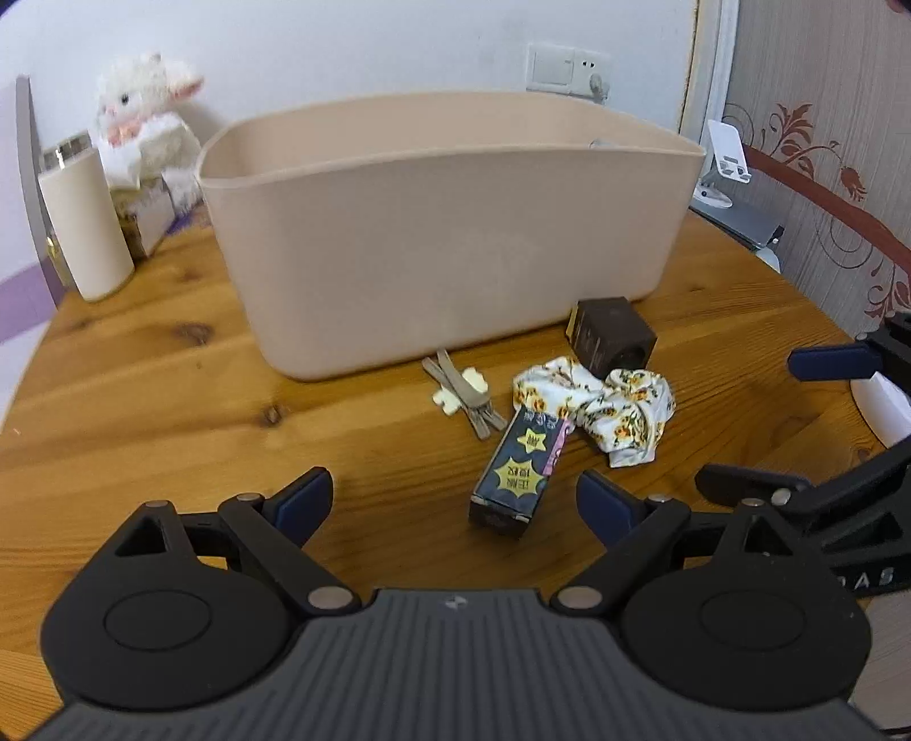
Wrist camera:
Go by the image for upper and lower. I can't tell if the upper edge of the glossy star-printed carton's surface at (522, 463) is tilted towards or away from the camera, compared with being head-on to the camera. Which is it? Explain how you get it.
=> Normal (right, down, forward): x=0.03, y=-0.71, z=-0.71
Result: away from the camera
